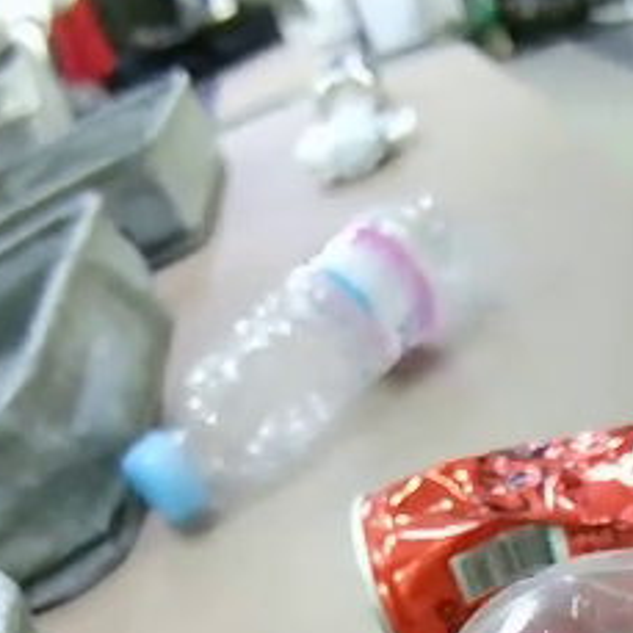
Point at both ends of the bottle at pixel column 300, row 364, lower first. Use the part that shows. column 159, row 513 and column 447, row 221
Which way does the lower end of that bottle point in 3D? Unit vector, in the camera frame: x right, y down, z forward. x=-0.69, y=0.68, z=-0.27
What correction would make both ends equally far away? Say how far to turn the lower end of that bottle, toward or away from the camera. turn it away from the camera by 14 degrees
